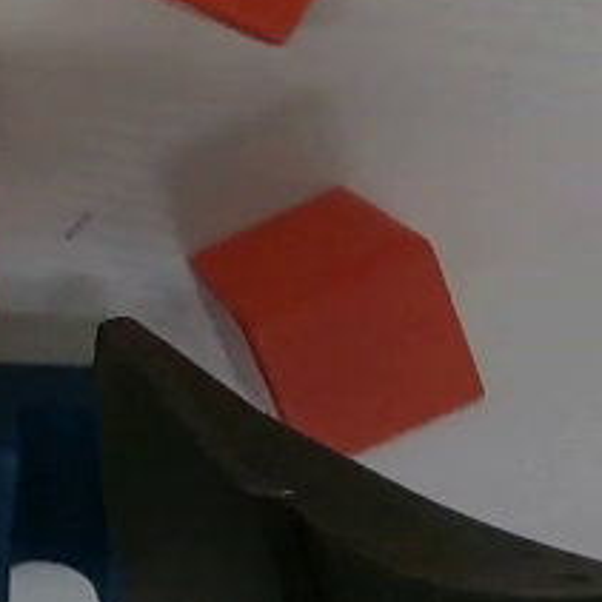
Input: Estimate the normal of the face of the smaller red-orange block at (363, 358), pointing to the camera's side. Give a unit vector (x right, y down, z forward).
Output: (0.35, 0.33, -0.88)
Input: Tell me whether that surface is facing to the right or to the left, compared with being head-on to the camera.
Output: right
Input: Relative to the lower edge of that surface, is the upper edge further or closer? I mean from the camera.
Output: closer
